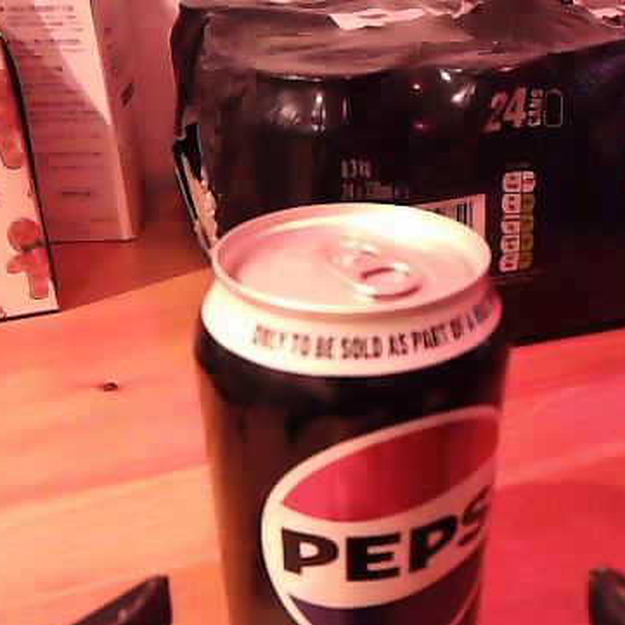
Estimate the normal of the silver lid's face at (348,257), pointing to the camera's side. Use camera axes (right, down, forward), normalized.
(0.00, -0.86, -0.50)
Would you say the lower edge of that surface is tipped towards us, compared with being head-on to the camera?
Yes
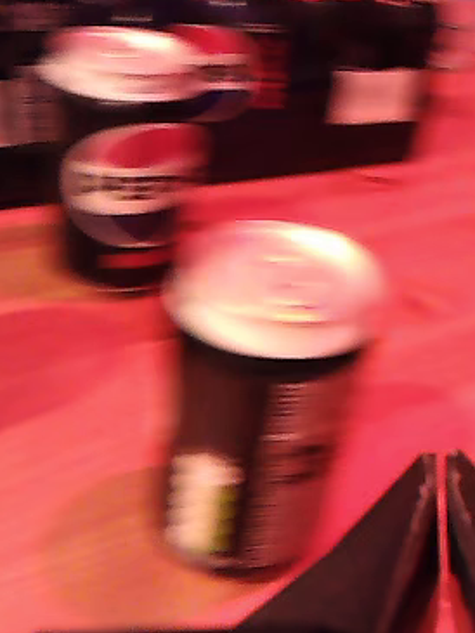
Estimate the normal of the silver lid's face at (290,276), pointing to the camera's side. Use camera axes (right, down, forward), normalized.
(0.09, -0.76, -0.64)
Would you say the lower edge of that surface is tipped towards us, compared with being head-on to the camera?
Yes
